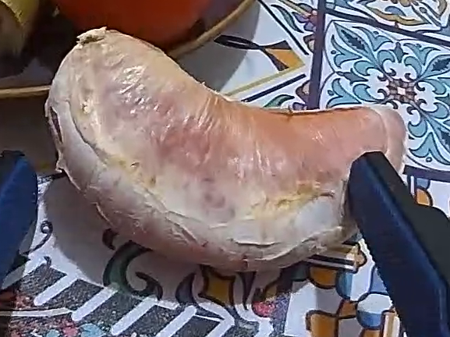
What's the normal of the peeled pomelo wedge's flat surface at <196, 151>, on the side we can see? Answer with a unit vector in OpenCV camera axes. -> (0.42, -0.23, -0.88)
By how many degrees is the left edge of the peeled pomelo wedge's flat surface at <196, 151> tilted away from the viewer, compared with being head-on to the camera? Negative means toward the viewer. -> -22
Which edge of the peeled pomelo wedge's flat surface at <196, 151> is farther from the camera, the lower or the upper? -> the upper edge
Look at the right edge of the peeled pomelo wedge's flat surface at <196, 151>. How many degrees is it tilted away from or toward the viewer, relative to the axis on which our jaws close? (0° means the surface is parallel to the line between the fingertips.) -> 21° away from the viewer
